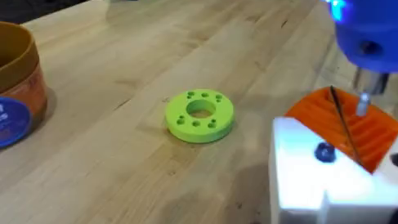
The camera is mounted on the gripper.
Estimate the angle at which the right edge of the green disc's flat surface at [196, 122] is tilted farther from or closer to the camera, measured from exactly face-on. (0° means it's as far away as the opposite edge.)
1 degree closer to the camera
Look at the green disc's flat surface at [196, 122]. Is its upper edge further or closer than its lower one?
further
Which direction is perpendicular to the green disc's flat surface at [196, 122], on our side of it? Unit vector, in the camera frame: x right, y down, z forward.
x=-0.01, y=-0.73, z=-0.69
